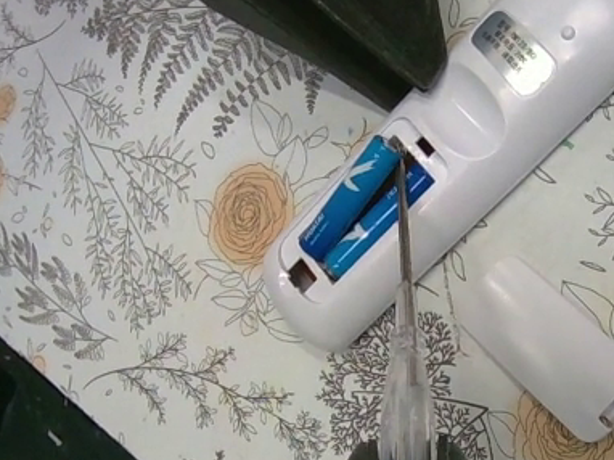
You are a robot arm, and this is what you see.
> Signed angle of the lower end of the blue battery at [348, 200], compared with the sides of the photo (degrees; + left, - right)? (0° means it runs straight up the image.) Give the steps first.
Ends: lower [309, 254]; upper [389, 143]
Result: 36
